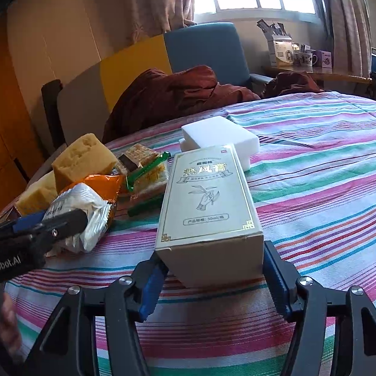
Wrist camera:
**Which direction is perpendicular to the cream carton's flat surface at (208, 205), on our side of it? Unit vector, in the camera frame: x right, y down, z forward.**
[-0.27, -0.76, -0.59]

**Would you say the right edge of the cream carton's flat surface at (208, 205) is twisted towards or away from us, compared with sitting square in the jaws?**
towards us

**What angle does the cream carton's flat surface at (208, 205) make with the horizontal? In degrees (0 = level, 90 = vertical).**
1 degree

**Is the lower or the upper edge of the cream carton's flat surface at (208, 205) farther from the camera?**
the upper edge

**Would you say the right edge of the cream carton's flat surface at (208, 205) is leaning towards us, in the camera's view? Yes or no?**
yes

